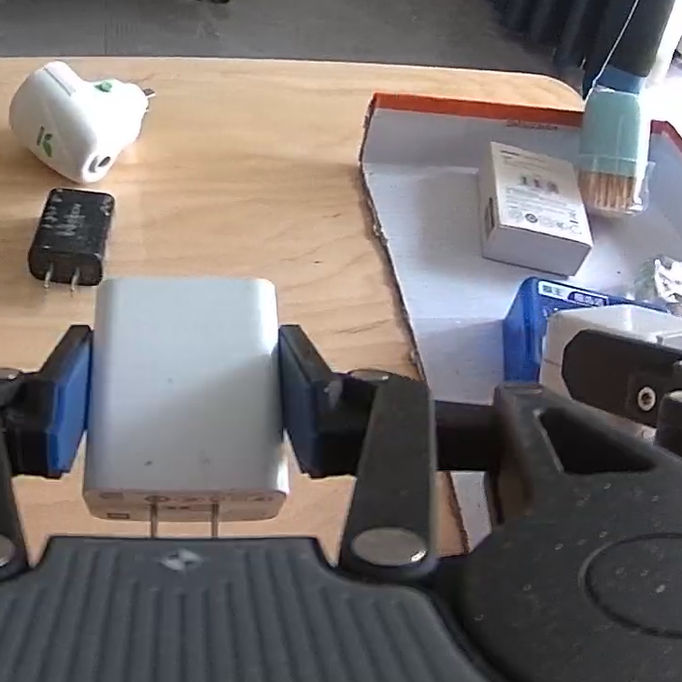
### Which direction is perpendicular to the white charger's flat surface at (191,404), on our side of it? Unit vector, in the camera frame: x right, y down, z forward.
[0.16, -0.52, -0.84]

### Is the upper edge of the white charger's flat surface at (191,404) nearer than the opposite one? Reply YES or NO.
NO

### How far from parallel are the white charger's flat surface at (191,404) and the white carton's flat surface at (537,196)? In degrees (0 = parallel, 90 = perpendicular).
6°

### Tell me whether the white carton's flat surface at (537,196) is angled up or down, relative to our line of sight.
Up

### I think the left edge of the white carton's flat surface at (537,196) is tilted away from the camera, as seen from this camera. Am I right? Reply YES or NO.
NO

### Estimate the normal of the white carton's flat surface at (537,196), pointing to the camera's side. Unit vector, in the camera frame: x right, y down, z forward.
[0.22, -0.58, -0.79]

